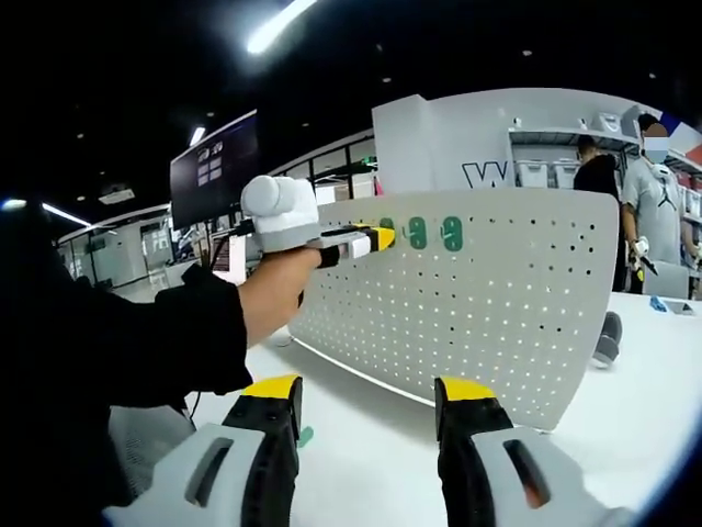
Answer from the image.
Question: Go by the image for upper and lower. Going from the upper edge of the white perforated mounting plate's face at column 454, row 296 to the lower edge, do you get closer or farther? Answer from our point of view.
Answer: Farther.

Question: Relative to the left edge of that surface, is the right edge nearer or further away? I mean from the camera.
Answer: Nearer.

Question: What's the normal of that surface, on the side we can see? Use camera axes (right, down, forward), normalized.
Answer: (-0.68, 0.23, -0.69)

